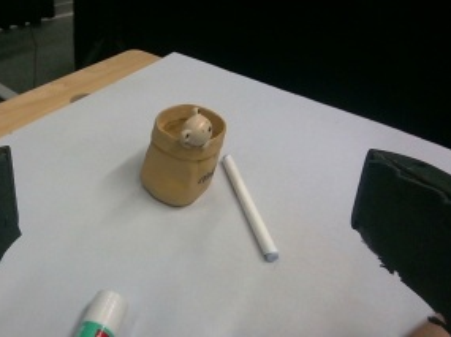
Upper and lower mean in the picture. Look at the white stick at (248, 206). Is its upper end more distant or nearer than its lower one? More distant
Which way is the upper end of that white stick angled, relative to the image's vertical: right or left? Left
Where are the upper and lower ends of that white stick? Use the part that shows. (224, 156) and (274, 261)
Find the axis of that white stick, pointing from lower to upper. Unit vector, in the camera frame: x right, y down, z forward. (-0.28, -0.64, 0.71)
